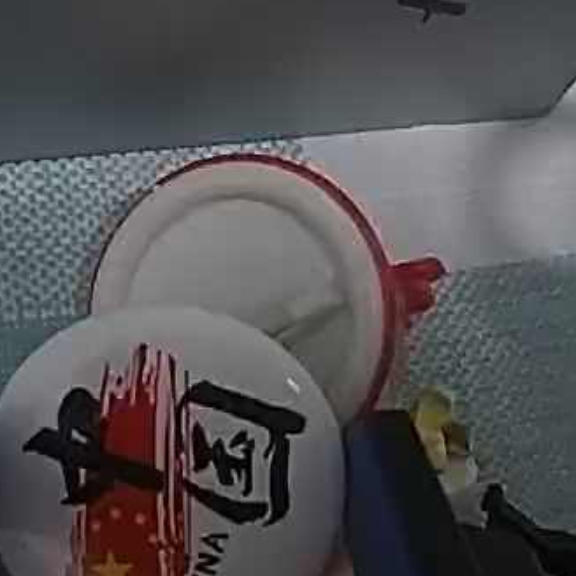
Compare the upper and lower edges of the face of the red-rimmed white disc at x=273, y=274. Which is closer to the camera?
Lower.

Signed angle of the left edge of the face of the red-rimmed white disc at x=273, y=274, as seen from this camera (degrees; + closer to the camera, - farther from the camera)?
0

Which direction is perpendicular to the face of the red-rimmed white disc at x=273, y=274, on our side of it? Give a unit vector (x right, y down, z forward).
[0.02, -0.22, -0.97]

